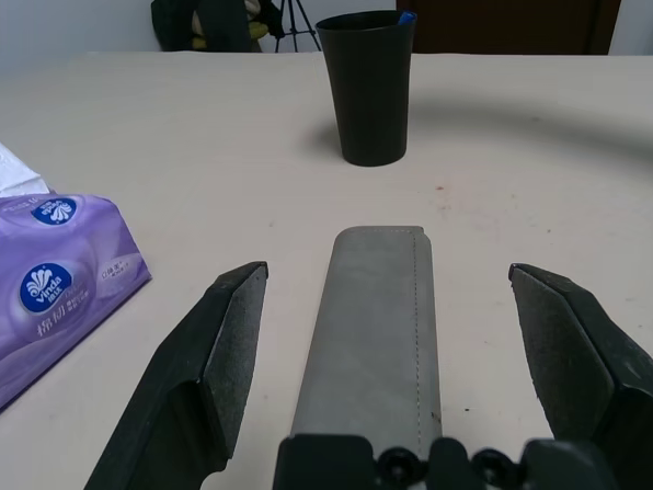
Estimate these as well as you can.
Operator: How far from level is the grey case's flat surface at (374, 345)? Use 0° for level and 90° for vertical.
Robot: 1 degree
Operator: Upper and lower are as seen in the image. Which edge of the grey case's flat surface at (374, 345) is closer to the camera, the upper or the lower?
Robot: lower
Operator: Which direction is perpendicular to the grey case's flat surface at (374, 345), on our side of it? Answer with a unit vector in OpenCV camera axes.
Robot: (-0.14, -0.78, -0.61)
